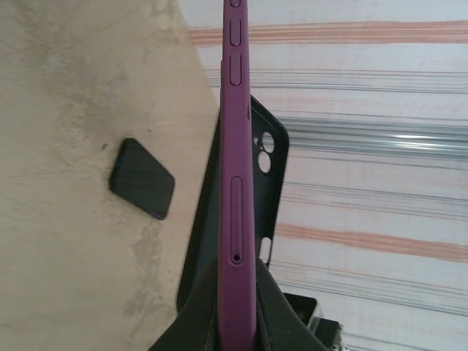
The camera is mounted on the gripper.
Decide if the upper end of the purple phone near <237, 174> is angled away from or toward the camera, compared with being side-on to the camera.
Away.
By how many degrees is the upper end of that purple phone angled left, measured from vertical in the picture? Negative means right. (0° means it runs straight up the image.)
1
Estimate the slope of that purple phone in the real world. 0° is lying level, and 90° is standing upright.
10°.
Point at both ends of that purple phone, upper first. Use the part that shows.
<235, 0> and <238, 350>
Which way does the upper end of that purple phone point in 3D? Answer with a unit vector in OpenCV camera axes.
(0.00, -0.94, 0.35)
